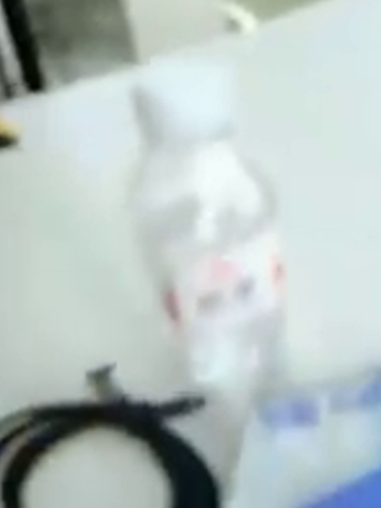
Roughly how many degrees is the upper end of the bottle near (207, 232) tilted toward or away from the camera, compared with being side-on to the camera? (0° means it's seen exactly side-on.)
Toward the camera by 39°
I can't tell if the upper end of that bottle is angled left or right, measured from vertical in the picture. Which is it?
Left
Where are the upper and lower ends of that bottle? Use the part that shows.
(170, 66) and (243, 394)
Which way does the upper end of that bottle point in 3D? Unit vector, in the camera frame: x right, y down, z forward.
x=-0.18, y=-0.78, z=-0.60
